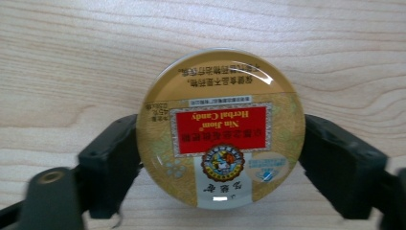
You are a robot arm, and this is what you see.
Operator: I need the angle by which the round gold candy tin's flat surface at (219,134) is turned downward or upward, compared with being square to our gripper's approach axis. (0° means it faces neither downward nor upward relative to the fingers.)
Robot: 4 deg up.
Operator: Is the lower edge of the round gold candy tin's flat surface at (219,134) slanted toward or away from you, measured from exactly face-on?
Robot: Away.
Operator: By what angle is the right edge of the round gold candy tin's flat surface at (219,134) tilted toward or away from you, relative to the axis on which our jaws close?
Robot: 2 deg away.
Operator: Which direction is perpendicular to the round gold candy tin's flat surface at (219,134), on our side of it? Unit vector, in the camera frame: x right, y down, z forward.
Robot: x=0.04, y=0.25, z=-0.97
